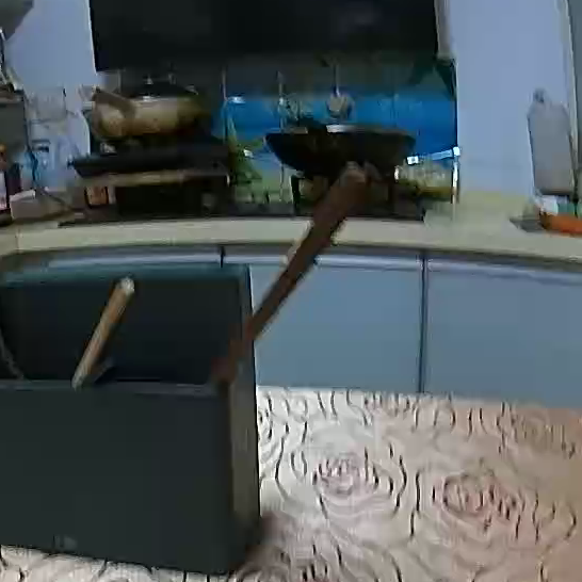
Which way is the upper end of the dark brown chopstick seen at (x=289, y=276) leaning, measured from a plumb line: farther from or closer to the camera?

closer

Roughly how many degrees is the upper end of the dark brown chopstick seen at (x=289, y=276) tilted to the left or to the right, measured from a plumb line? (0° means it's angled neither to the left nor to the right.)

right by 33 deg

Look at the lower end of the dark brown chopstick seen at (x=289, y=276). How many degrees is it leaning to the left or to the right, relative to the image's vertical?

left by 35 deg

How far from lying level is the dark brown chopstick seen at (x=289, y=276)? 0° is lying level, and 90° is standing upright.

52 deg

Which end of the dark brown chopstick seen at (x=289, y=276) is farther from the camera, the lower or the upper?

lower

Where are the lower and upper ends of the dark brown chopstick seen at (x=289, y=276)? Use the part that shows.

(x=214, y=385) and (x=364, y=169)

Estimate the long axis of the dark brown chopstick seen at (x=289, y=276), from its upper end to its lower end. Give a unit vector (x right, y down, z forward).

[-0.51, 0.72, 0.48]

